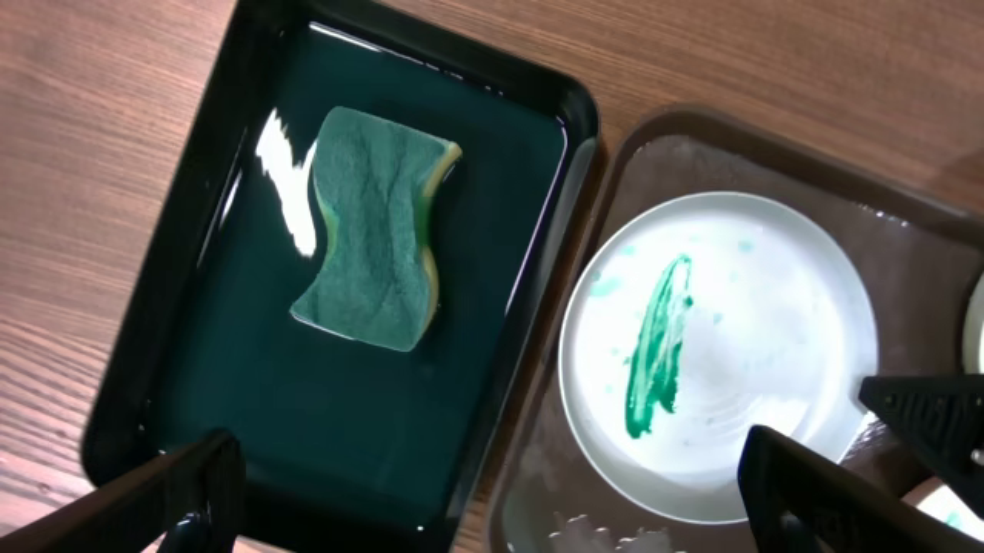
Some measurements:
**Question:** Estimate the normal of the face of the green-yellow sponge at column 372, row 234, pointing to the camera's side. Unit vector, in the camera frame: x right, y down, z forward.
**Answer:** x=0.08, y=0.02, z=-1.00

